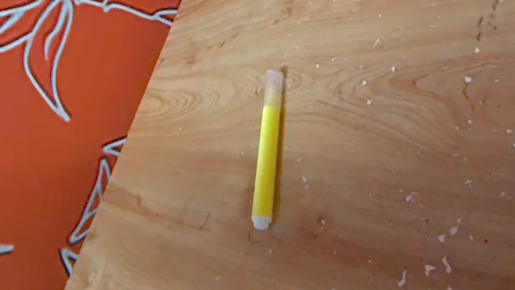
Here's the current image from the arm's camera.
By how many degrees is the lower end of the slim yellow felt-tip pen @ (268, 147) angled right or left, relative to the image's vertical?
Left by 5°

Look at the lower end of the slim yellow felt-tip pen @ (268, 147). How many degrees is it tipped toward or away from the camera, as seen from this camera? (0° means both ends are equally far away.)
Toward by 29°

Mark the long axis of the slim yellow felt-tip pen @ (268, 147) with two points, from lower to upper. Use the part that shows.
(260, 229) and (275, 69)

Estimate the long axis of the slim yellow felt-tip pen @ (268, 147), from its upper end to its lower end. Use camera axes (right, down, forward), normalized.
(-0.10, 0.87, -0.49)

